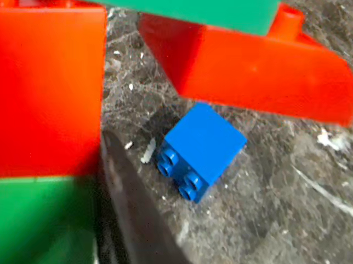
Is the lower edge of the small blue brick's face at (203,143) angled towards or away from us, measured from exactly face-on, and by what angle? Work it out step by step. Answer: Normal (right, down, forward): (0.21, -0.42, -0.88)
Result: Towards by 25 degrees
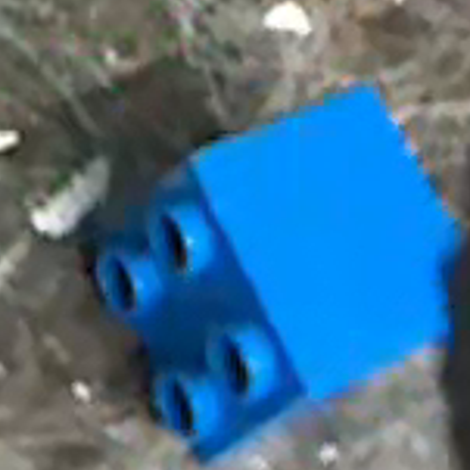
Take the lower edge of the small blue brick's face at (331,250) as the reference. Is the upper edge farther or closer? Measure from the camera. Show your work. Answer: Normal (right, down, forward): (0.50, -0.37, -0.78)
Result: Farther
